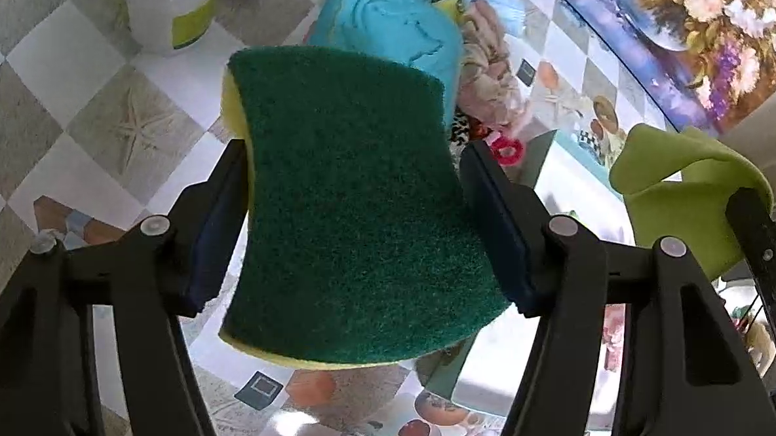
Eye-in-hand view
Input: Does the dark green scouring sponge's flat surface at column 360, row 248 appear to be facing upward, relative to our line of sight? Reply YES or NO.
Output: YES
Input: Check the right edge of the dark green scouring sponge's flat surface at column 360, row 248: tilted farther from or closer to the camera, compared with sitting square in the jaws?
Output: farther
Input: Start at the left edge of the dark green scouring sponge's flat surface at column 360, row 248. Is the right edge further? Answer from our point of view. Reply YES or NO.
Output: YES
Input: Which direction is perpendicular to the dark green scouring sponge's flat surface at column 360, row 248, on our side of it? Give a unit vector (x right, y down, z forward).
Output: (0.27, -0.32, -0.91)
